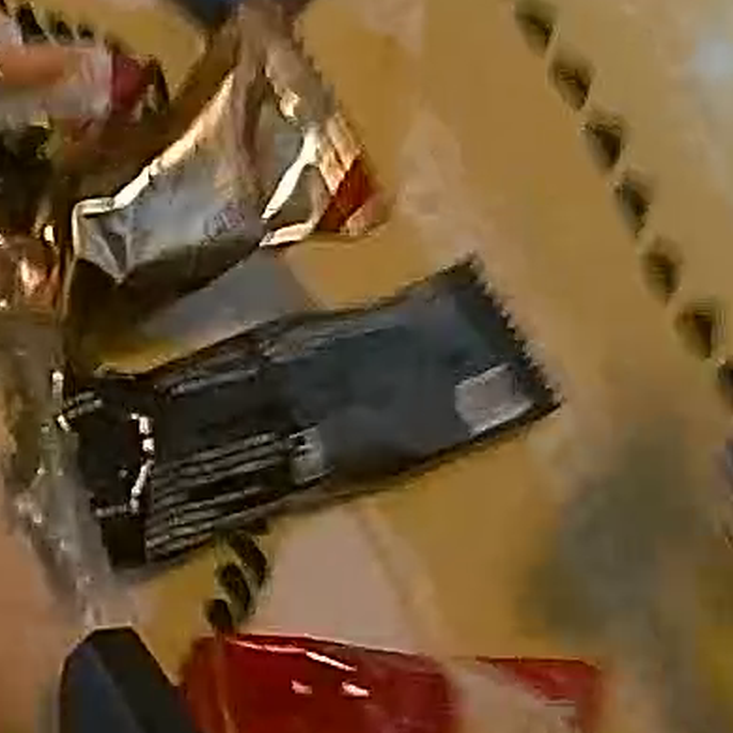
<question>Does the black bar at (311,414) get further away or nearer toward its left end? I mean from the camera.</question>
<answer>nearer</answer>
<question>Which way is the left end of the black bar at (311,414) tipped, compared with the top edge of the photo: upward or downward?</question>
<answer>downward</answer>
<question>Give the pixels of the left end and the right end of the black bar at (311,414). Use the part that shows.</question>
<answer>(78,492) and (538,330)</answer>
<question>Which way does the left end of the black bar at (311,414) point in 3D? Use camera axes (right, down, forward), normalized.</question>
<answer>[-0.63, 0.20, -0.75]</answer>
